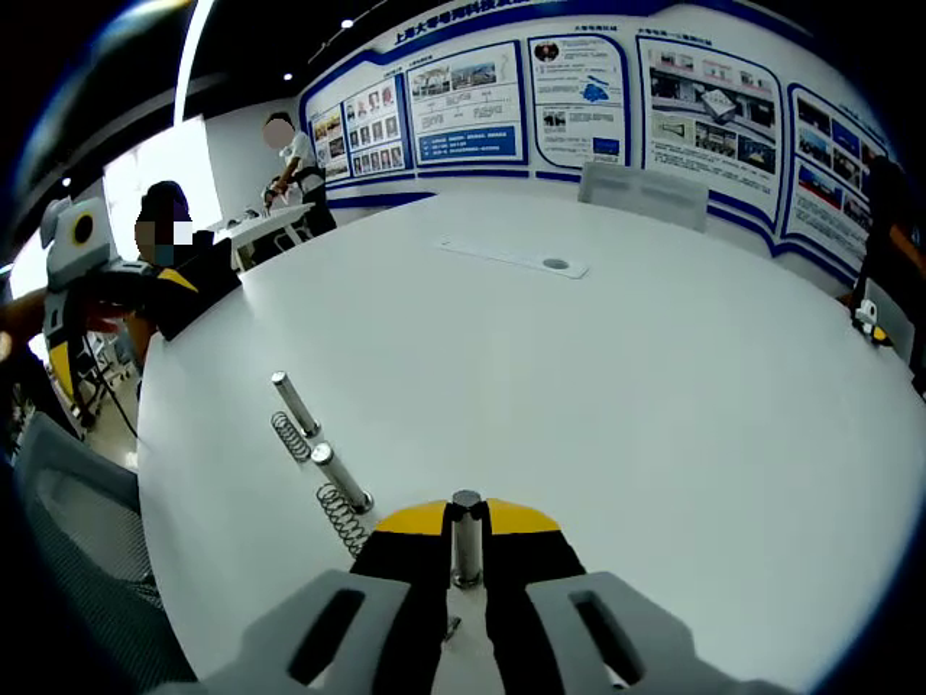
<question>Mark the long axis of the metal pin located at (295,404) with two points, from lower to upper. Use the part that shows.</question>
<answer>(315,435) and (276,372)</answer>
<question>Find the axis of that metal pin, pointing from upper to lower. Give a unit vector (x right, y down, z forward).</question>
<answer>(0.08, 0.78, 0.61)</answer>
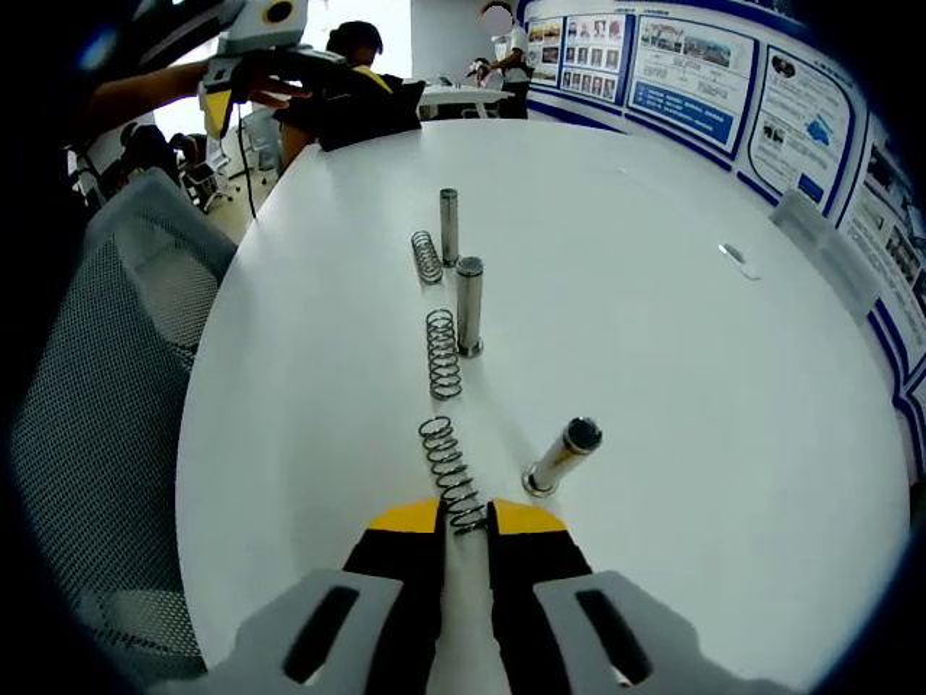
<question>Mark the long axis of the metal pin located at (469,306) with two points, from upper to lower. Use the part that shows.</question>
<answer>(469,257) and (468,356)</answer>
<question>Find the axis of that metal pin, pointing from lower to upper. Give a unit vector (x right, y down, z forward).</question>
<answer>(-0.01, -0.61, -0.79)</answer>
